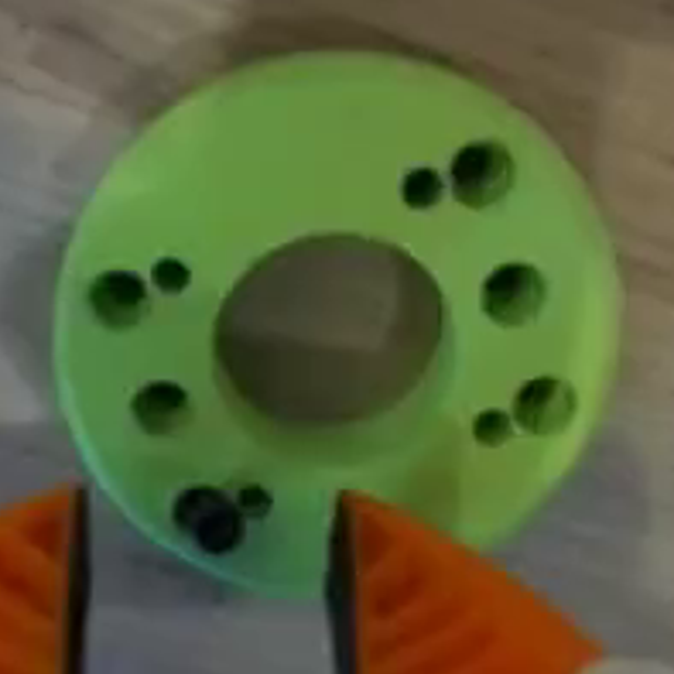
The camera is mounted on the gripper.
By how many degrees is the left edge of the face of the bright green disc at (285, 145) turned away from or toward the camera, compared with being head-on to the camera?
Toward by 2°.

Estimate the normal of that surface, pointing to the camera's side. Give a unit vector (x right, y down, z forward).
[0.07, 0.27, -0.96]

